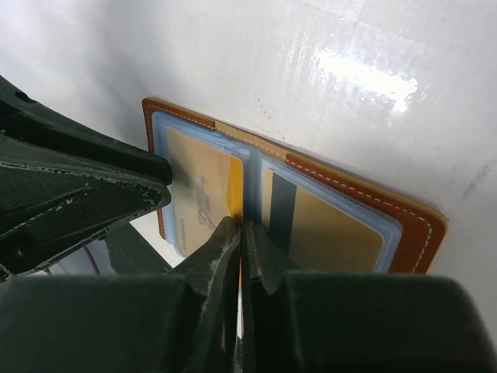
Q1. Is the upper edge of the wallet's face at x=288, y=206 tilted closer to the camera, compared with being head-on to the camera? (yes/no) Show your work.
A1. Normal (right, down, forward): [-0.64, 0.39, -0.67]
Result: yes

